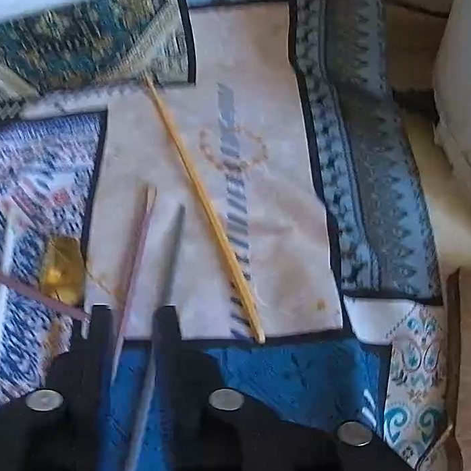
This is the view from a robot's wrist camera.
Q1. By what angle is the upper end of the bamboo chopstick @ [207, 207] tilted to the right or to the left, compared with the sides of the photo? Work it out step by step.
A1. Ends: upper [144, 74]; lower [264, 342]
Result: 24 degrees to the left

